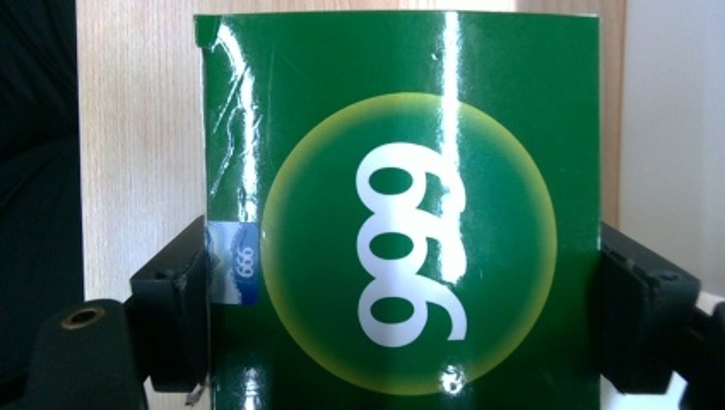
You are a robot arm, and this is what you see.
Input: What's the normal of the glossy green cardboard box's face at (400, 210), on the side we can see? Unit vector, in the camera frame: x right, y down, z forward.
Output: (0.03, 0.06, -1.00)
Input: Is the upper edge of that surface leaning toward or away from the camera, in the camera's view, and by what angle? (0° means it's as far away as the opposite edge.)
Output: Toward by 4 degrees
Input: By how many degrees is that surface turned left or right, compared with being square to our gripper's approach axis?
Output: Right by 1 degree
